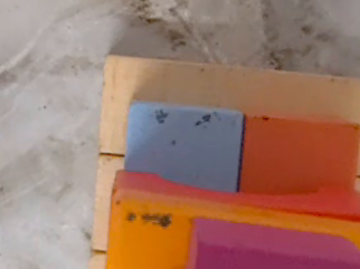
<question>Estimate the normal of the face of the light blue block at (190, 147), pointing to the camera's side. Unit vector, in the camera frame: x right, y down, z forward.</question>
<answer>[0.05, 0.07, -1.00]</answer>
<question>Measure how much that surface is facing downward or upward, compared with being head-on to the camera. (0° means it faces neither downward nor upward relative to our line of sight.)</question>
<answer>Downward by 5°</answer>
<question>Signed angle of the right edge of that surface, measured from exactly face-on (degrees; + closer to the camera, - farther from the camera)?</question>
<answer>-3</answer>
